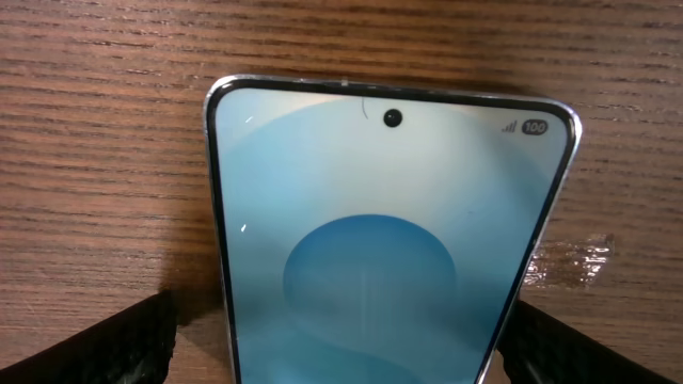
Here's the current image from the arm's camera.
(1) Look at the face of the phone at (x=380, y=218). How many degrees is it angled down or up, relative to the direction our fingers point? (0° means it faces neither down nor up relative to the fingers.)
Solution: 1° down
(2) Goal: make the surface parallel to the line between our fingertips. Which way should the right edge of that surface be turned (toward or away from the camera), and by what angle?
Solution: turn it 1° away from the camera
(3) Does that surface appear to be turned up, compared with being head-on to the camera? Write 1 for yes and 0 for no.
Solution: 0
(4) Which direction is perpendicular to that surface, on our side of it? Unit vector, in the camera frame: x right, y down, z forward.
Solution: (-0.03, 0.45, -0.89)
